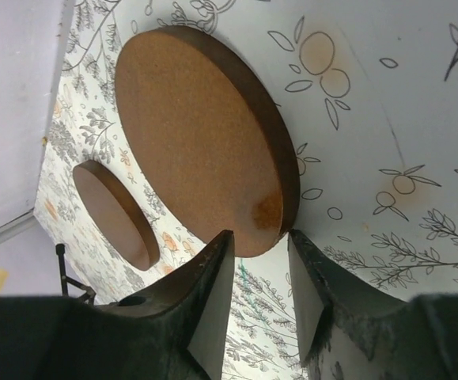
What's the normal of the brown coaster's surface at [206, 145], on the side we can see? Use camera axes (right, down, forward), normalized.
[-0.70, 0.48, -0.52]
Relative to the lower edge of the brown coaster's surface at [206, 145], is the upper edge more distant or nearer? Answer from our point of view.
nearer
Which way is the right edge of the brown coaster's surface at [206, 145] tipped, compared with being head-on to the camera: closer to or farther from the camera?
closer
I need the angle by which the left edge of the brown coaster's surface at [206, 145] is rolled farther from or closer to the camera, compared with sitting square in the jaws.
40 degrees farther
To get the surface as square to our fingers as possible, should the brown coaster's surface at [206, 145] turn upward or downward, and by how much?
turn it 11 degrees down
